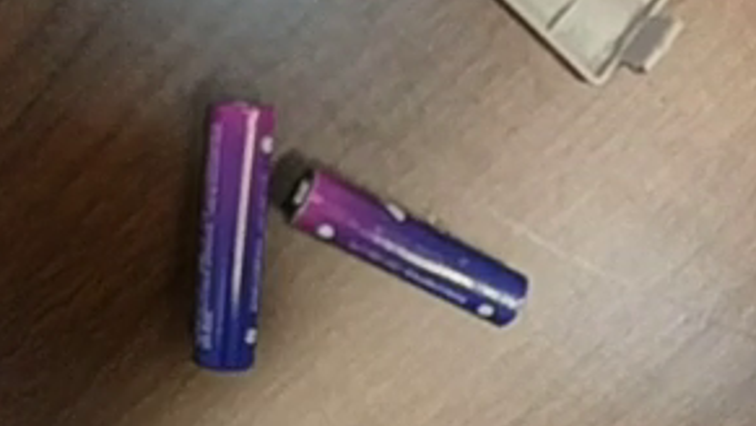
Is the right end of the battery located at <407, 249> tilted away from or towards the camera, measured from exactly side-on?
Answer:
Away.
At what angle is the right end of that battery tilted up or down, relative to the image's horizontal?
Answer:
27° down.
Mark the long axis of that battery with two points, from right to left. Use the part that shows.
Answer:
<521, 306> and <293, 190>
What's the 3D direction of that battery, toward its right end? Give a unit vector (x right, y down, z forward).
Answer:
x=0.86, y=0.45, z=0.26
